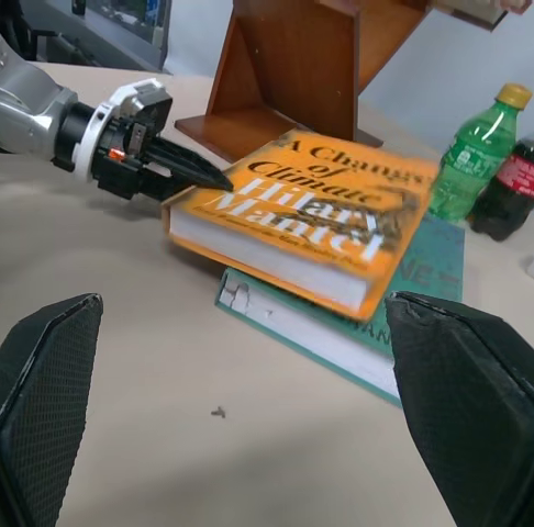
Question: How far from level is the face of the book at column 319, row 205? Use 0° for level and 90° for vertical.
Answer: 11 degrees

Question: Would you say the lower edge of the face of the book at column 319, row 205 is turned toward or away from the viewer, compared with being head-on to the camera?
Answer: Toward

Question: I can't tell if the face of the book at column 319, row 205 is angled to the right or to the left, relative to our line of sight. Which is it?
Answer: Right

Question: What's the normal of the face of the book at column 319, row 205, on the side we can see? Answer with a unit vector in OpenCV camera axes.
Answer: (0.13, -0.81, -0.57)

